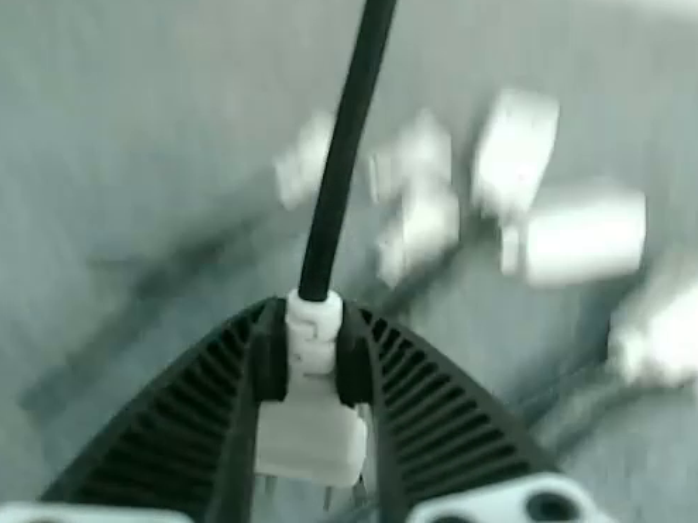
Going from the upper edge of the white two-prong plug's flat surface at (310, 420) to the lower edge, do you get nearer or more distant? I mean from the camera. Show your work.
Normal (right, down, forward): (-0.01, 0.51, -0.86)
Result: More distant
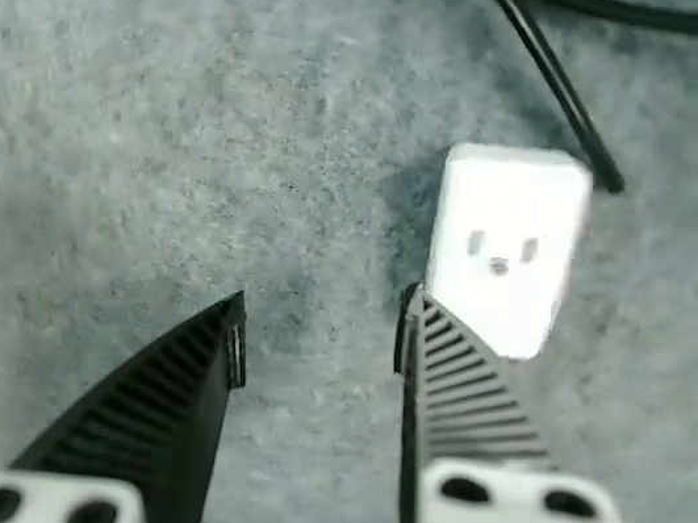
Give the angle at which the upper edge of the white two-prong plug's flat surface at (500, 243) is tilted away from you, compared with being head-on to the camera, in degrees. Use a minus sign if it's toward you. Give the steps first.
Normal (right, down, forward): (-0.14, 0.41, -0.90)
Result: -23
